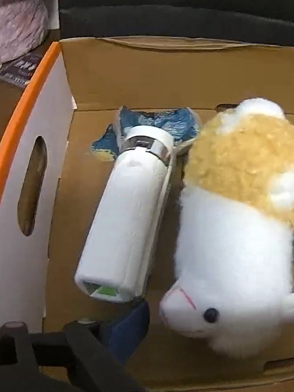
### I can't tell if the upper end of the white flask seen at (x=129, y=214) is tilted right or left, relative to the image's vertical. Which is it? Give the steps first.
Ends: upper (x=156, y=127); lower (x=106, y=302)
Result: right

